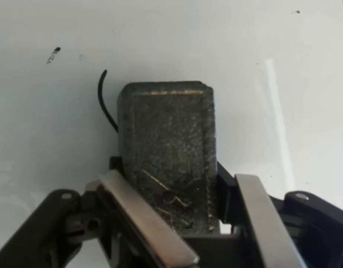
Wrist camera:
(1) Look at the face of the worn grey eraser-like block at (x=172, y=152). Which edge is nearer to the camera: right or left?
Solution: Left.
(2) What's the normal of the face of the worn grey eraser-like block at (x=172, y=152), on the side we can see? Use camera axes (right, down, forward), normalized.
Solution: [0.23, -0.03, -0.97]
